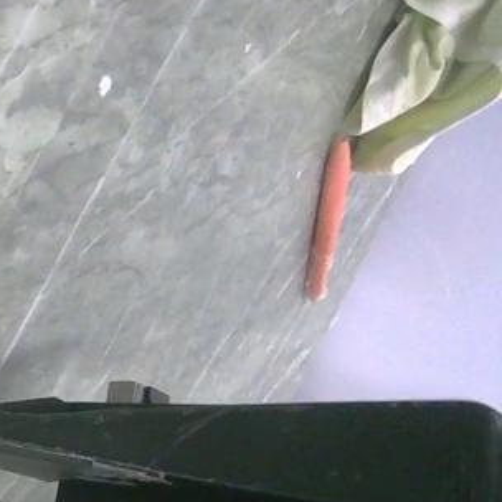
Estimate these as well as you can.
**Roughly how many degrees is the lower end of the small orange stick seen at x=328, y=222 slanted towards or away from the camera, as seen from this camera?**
49° away from the camera

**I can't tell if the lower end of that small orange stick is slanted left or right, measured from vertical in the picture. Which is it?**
Left

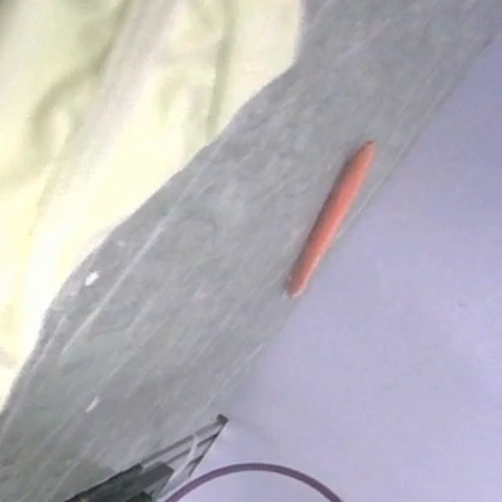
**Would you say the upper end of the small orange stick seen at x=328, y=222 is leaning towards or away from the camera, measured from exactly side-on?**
Towards the camera

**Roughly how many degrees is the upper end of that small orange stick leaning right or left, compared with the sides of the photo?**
28° right

